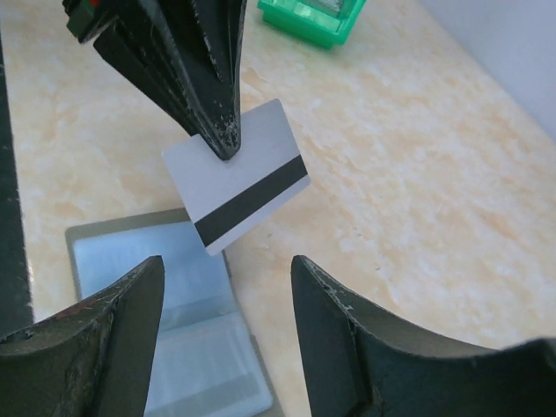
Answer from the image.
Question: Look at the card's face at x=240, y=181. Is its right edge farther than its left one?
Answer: yes

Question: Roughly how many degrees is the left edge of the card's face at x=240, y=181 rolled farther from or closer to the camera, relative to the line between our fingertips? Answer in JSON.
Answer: {"direction": "closer", "degrees": 38}

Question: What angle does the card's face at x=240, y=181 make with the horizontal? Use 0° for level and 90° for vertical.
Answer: 35°

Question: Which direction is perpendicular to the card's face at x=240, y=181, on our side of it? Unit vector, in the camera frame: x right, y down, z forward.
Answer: x=0.71, y=-0.06, z=-0.71

